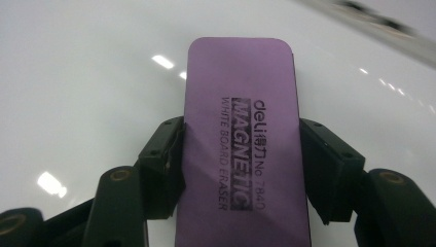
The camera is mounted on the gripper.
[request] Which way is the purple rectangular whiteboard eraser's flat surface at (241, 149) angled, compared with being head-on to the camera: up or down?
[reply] up
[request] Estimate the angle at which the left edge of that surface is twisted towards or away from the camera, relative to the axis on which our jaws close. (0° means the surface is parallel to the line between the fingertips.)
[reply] 3° away from the camera
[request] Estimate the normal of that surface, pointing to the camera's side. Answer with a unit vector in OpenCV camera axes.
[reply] x=-0.03, y=-0.25, z=-0.97
